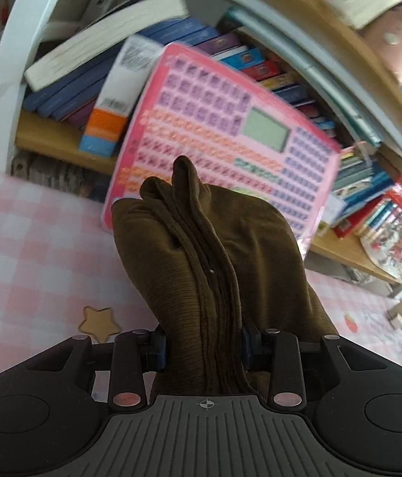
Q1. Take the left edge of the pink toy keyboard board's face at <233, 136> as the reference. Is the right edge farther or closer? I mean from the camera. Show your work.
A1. Normal (right, down, forward): (0.43, 0.33, -0.84)
Result: farther

